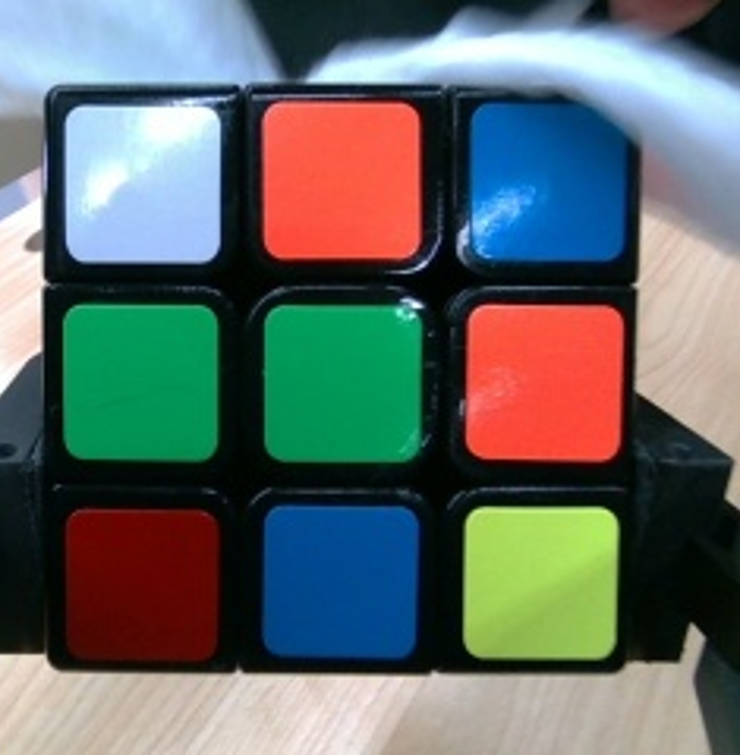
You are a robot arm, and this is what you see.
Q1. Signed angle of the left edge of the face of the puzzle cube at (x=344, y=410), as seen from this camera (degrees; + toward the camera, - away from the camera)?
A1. 7

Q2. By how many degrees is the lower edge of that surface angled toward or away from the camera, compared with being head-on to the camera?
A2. away by 8°

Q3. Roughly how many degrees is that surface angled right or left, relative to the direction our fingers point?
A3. left by 3°

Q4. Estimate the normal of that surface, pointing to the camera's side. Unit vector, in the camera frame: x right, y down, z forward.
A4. (0.15, 0.09, -0.98)

